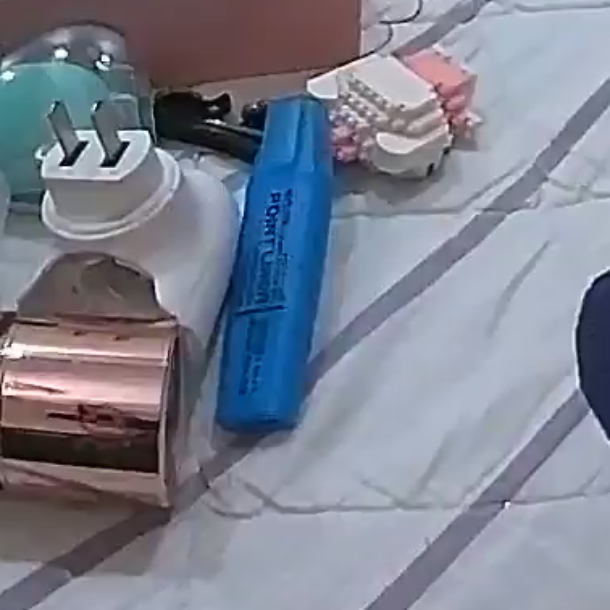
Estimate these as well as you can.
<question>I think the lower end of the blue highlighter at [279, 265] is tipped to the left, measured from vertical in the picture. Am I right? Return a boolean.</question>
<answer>True</answer>
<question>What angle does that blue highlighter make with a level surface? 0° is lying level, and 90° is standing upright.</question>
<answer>8 degrees.</answer>
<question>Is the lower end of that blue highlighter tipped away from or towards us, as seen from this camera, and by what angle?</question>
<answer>Towards by 30 degrees.</answer>
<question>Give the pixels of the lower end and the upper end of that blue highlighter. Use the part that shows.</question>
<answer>[251, 435] and [304, 94]</answer>
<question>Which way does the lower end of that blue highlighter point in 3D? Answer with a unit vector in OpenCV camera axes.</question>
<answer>x=-0.11, y=0.88, z=-0.46</answer>
